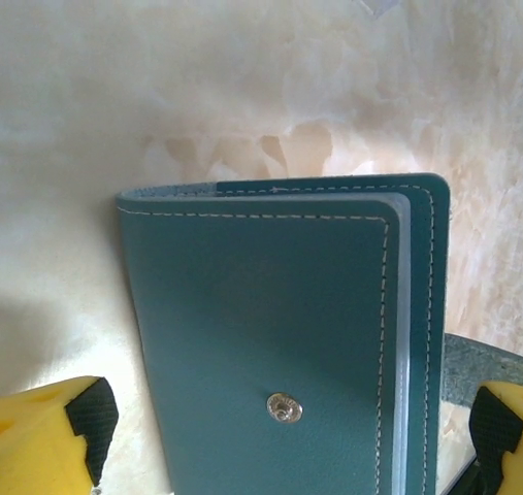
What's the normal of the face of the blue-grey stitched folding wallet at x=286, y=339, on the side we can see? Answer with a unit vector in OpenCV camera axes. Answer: [-0.46, 0.31, -0.83]
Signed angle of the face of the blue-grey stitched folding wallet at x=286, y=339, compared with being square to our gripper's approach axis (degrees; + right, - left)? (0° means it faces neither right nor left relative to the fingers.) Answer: -24
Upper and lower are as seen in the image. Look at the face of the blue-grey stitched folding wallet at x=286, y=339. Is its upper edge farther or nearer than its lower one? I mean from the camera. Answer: nearer
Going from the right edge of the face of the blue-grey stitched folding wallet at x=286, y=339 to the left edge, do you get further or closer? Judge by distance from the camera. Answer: further
